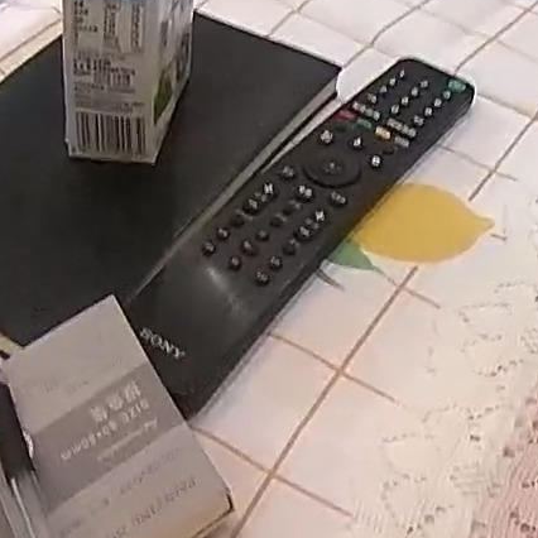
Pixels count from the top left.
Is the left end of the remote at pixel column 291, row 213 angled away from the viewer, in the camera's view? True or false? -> false
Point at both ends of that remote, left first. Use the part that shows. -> column 143, row 371 and column 454, row 66
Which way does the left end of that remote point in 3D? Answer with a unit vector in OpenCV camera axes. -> x=-0.58, y=0.56, z=-0.59
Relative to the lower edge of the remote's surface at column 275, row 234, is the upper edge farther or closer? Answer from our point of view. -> farther
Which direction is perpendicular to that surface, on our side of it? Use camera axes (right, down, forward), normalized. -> x=0.02, y=-0.71, z=-0.70
